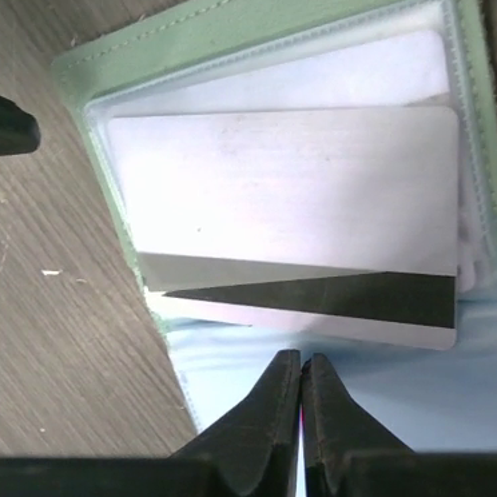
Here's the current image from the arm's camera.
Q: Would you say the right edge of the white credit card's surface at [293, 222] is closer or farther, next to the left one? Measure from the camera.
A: Closer
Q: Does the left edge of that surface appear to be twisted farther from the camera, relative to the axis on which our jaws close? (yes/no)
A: Yes
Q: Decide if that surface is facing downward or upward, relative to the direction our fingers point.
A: Up
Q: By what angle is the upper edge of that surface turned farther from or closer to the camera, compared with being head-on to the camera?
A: 17° closer
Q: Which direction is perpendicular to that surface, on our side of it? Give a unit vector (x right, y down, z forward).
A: x=-0.46, y=0.30, z=-0.83
